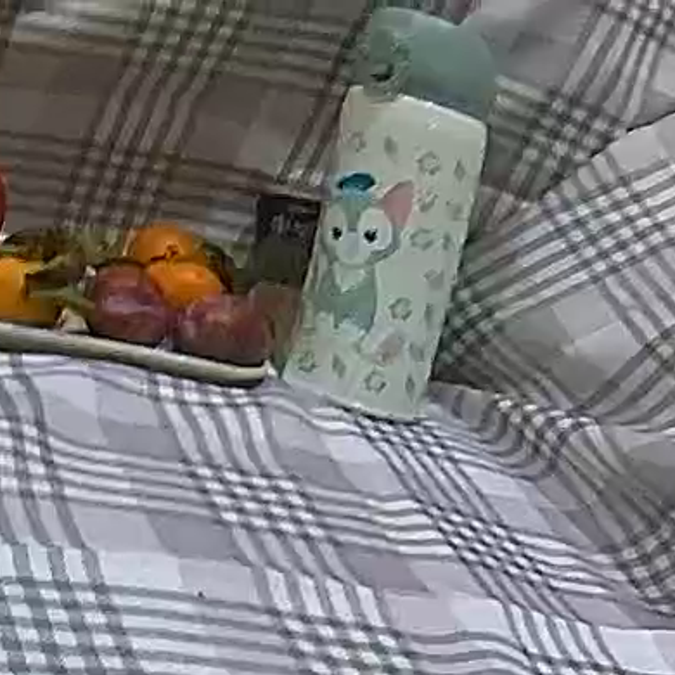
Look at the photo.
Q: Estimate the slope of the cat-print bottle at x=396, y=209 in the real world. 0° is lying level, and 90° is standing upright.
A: 76°
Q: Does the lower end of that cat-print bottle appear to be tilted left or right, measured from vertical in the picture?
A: left
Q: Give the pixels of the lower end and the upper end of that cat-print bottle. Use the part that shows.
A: x=350, y=406 and x=434, y=15
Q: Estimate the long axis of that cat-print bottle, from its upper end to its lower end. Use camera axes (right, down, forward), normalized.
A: (-0.25, 0.96, 0.08)
